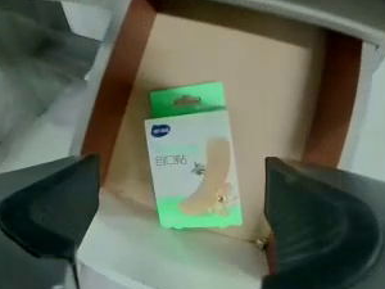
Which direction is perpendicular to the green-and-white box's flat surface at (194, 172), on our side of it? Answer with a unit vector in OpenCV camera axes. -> [-0.12, 0.23, -0.97]
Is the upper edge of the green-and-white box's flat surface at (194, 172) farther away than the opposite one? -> no
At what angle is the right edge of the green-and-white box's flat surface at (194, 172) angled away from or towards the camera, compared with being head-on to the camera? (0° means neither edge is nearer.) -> 7 deg towards the camera
